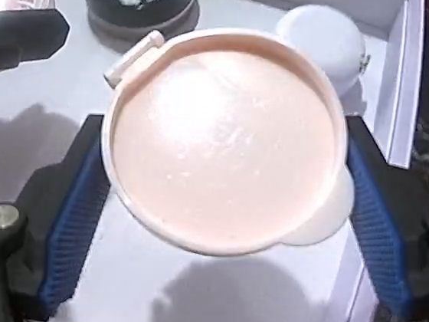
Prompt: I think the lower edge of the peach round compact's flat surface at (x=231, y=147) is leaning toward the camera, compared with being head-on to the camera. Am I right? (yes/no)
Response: Yes.

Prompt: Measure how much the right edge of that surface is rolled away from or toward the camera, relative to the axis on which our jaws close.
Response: 0 deg.

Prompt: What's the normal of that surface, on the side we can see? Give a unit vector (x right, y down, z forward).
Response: x=-0.01, y=-0.30, z=-0.95

